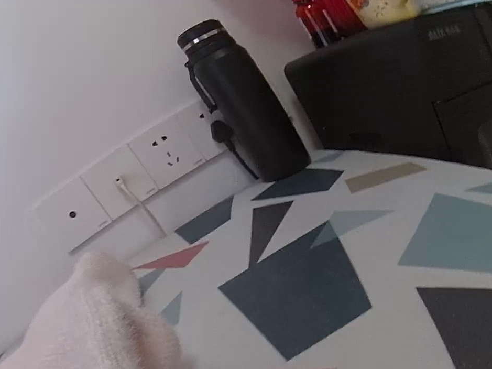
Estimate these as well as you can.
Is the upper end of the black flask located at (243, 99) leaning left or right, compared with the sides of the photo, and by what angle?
Left by 33 degrees
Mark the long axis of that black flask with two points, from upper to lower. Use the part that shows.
(191, 27) and (289, 176)
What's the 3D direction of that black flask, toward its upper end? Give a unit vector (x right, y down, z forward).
(-0.48, -0.86, -0.18)
